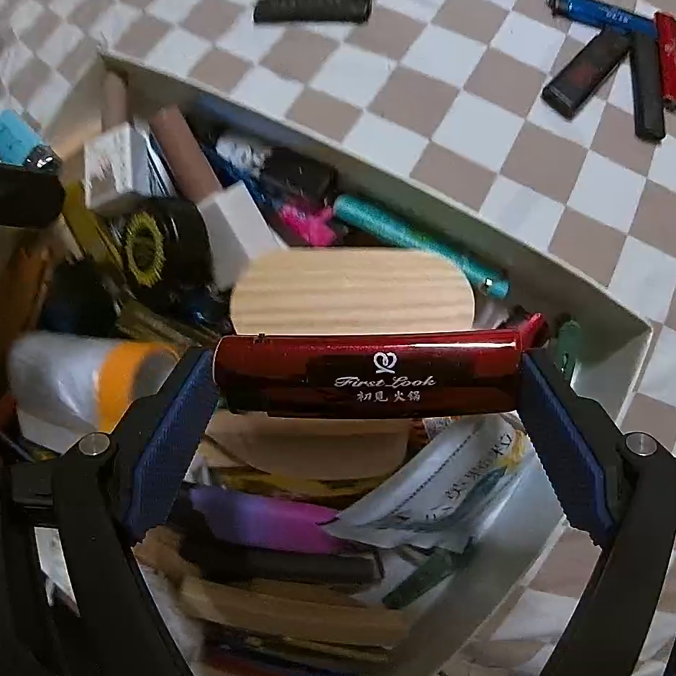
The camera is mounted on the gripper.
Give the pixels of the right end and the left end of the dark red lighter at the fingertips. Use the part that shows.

(548, 369) and (214, 373)

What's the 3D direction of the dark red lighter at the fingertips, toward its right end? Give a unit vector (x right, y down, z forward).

(0.99, 0.00, -0.14)

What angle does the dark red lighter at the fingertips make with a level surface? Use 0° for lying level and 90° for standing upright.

1°

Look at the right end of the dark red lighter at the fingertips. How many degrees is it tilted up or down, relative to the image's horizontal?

up by 1°

